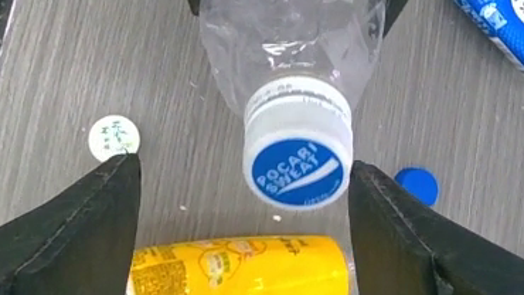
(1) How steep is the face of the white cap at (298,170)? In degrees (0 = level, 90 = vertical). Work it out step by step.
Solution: Normal (right, down, forward): (-0.09, 0.63, -0.77)
Up: (0.29, 0.00, -0.96)
Result: 44 degrees
